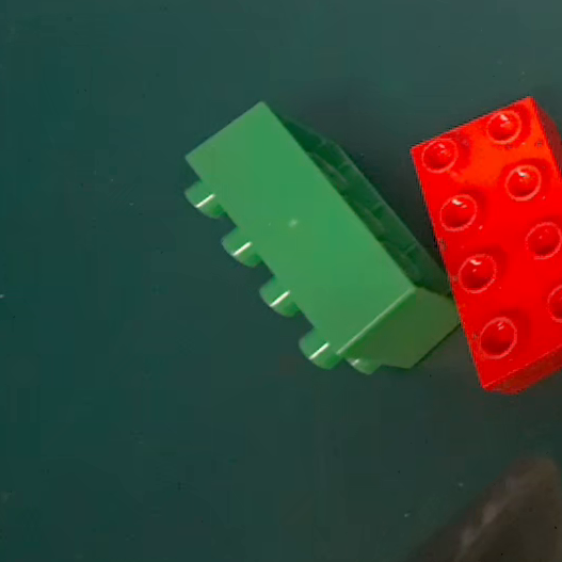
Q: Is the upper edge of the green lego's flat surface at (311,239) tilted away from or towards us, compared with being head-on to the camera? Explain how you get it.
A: Normal (right, down, forward): [-0.54, -0.22, -0.82]
Result: Away from us
